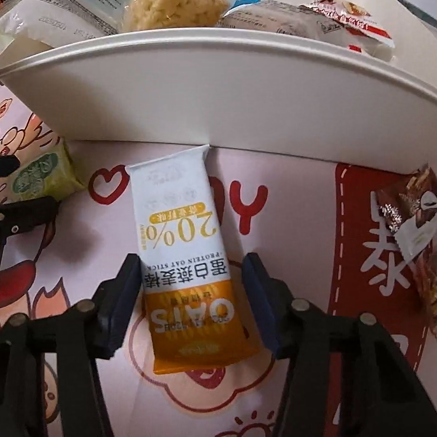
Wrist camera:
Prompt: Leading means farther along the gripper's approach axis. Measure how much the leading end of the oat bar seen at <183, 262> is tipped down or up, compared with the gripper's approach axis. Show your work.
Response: Ends: upper <164, 151>; lower <205, 371>
Axis, lower to upper (right, down, forward): x=-0.23, y=-0.91, z=0.34
Fingers: x=-0.11, y=-0.35, z=0.93
Result: Up by 48°.

